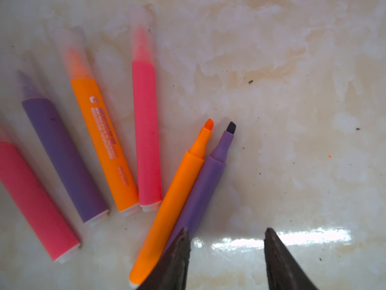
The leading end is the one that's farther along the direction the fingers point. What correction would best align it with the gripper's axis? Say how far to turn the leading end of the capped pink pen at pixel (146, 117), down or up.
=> Turn it down by 62 degrees.
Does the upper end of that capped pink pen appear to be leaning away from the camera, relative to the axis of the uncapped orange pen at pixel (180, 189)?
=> Yes.
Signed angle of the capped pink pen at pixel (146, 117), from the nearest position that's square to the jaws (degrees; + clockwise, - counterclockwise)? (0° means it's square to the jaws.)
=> -5
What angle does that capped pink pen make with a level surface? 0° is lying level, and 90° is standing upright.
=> 2 degrees.
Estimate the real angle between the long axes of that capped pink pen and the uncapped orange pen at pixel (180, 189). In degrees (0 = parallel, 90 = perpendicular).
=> 31 degrees.
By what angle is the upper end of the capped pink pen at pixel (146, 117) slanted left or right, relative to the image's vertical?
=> Left by 3 degrees.
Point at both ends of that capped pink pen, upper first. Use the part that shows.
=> (140, 7) and (152, 210)
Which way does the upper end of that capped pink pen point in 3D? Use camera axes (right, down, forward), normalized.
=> [-0.07, -1.00, 0.04]
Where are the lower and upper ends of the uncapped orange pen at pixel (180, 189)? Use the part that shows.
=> (136, 285) and (212, 119)
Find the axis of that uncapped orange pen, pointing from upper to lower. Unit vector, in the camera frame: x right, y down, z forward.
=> [-0.43, 0.90, 0.10]
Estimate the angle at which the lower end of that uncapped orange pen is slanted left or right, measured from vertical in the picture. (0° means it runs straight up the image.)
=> Left by 25 degrees.
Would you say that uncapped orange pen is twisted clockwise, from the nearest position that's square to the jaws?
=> Yes.
